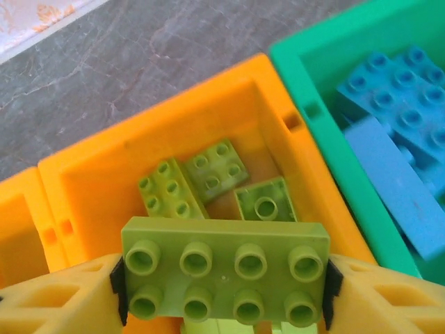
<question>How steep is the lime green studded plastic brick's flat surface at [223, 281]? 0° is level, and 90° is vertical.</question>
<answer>19 deg</answer>
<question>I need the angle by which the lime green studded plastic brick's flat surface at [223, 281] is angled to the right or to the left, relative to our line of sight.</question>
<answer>left by 3 deg</answer>
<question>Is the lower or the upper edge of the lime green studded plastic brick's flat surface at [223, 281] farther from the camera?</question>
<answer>lower</answer>
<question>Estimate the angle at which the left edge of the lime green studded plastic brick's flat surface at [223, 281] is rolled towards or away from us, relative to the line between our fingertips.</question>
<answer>away by 2 deg</answer>
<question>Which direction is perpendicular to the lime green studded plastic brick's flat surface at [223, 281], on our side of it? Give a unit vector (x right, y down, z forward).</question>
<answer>[-0.05, 0.17, -0.98]</answer>
